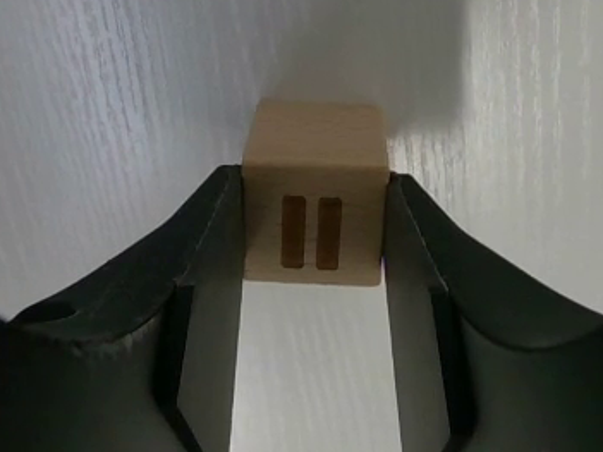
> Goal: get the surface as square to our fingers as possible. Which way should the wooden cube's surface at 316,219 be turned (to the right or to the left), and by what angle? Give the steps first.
Normal (right, down, forward): (-0.07, 0.54, -0.84)
Fingers: (0.01, -0.87, 0.50)
Result: Turn it 3 degrees right.
